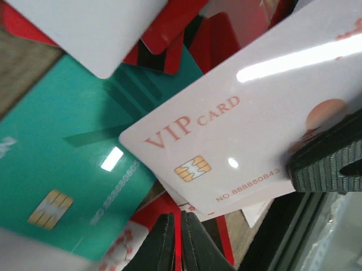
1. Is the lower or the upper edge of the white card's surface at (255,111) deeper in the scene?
Lower
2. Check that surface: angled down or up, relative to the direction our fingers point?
Down
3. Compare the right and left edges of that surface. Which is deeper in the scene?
Right
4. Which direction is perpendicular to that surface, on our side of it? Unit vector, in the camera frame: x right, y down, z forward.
x=0.09, y=0.58, z=-0.81
